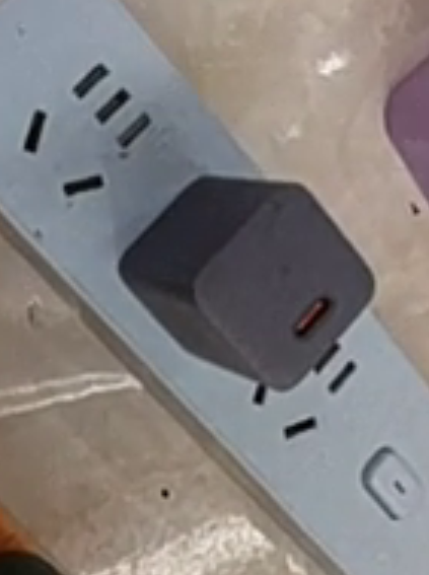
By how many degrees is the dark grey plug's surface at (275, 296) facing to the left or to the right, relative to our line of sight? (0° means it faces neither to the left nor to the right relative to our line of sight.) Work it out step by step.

Normal (right, down, forward): x=0.43, y=0.12, z=-0.89
Result: 29 degrees right

